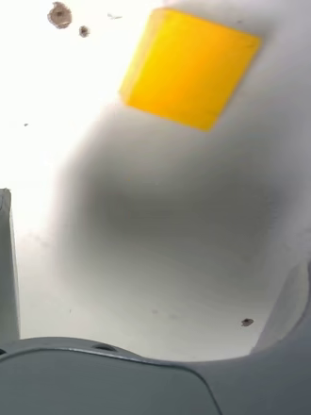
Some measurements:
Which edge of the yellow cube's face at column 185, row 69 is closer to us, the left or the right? The left edge
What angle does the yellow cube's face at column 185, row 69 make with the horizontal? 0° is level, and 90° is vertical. 2°
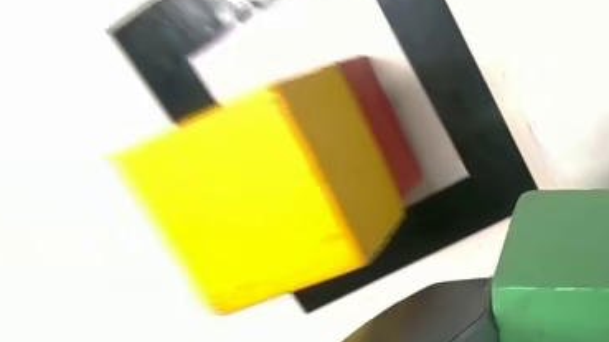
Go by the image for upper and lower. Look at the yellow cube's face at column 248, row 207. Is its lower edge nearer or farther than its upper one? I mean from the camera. Farther
